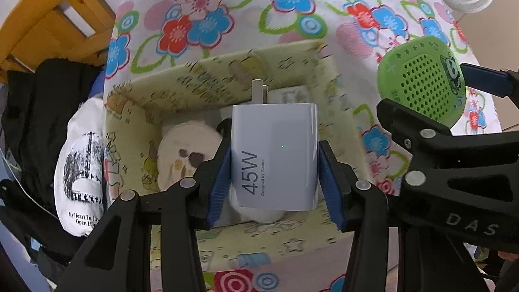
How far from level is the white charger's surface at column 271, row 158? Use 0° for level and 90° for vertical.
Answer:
12 degrees
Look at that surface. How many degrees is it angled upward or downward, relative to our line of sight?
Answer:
3 degrees down
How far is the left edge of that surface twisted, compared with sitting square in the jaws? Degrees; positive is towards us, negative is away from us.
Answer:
-10
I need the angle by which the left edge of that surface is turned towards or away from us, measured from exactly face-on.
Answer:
9 degrees away
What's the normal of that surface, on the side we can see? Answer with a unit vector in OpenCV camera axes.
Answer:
[-0.22, -0.01, -0.98]
